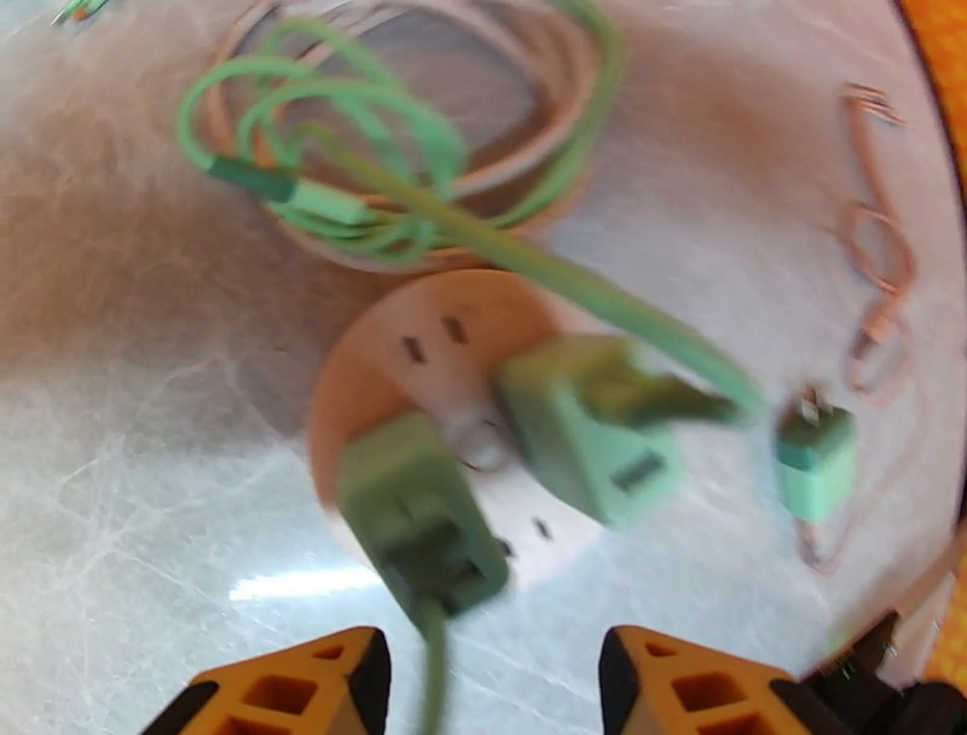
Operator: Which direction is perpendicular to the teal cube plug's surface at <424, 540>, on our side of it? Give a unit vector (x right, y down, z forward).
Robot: (0.21, -0.09, -0.97)
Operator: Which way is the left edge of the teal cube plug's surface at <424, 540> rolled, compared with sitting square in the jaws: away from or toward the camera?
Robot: Toward the camera.
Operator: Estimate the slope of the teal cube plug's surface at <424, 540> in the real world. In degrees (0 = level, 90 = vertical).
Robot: 10°.
